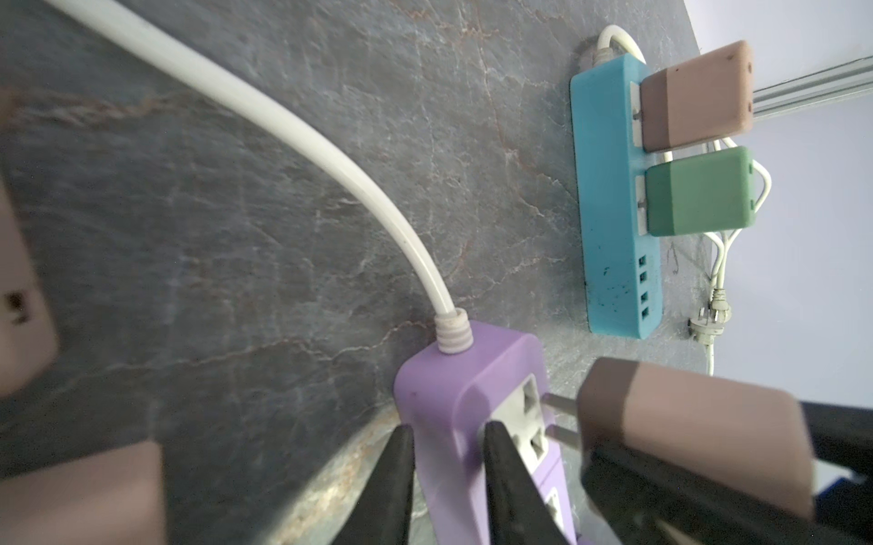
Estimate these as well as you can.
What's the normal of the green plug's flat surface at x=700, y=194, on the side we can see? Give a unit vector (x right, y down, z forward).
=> [-0.77, 0.19, -0.61]
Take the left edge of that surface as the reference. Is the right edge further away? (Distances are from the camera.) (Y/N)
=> N
